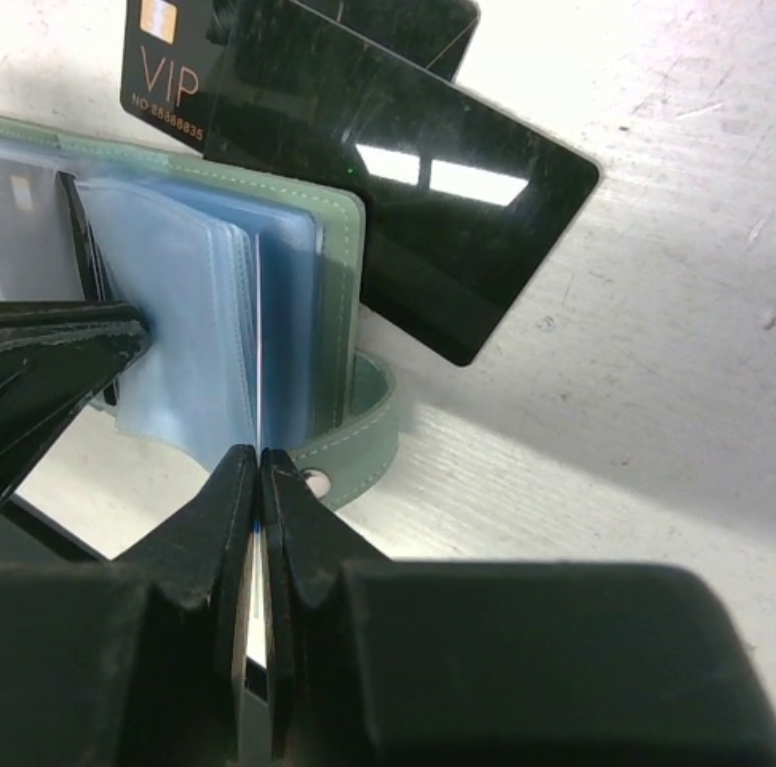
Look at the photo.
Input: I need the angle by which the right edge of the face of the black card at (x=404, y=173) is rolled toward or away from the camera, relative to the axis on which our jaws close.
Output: toward the camera by 34°
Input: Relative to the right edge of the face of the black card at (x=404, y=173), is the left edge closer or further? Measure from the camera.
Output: further
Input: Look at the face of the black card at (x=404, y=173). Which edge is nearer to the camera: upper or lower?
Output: the upper edge
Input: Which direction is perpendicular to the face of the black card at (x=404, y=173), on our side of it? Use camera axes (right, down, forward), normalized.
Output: [-0.43, 0.47, -0.78]
